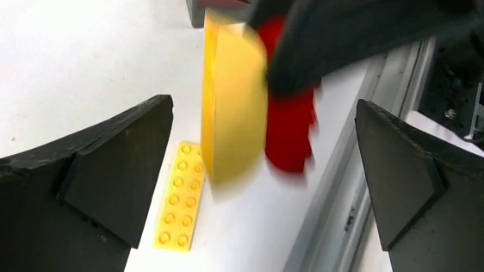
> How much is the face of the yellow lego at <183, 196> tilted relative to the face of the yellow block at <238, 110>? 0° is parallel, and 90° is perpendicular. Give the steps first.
Normal (right, down, forward): x=0.13, y=-0.26, z=-0.96
Other normal: x=0.35, y=0.31, z=-0.88
Result: 36°.
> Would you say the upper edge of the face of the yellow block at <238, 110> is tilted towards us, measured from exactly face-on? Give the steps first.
Normal (right, down, forward): x=0.35, y=0.31, z=-0.88
Result: Yes.
